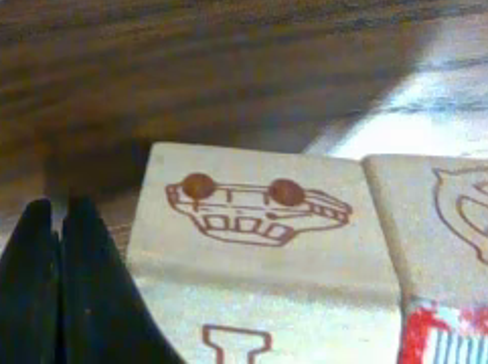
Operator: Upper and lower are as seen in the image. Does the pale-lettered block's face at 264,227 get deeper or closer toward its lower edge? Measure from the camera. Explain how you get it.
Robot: Normal (right, down, forward): (0.08, -0.79, -0.60)
Result: Closer
